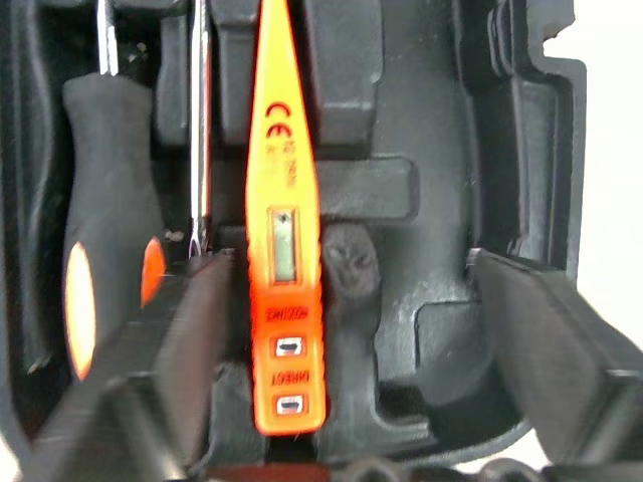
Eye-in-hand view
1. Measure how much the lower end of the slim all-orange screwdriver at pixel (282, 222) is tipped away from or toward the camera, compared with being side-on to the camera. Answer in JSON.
{"direction": "toward", "degrees": 5}
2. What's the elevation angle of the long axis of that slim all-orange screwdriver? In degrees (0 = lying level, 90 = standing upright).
3°.
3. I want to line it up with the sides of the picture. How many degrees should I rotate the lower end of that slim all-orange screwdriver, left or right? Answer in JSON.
{"turn": "left", "degrees": 2}
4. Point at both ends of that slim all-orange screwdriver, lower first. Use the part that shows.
(289, 434) and (276, 0)
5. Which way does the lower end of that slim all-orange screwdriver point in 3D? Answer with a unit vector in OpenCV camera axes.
[0.03, 1.00, -0.01]
